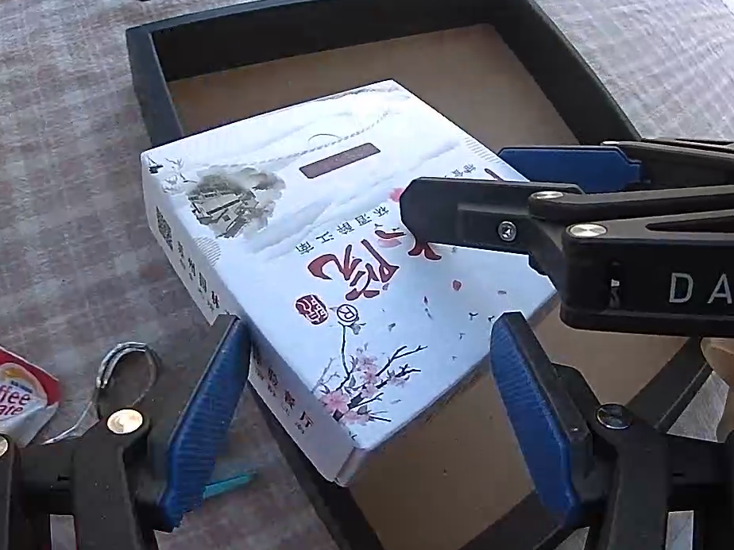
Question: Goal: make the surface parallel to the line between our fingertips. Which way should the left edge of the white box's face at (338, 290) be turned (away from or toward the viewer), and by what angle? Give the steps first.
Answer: Normal (right, down, forward): x=0.26, y=-0.49, z=-0.83
Line between the fingertips: x=1.00, y=0.01, z=0.00
Result: turn it 15° away from the viewer

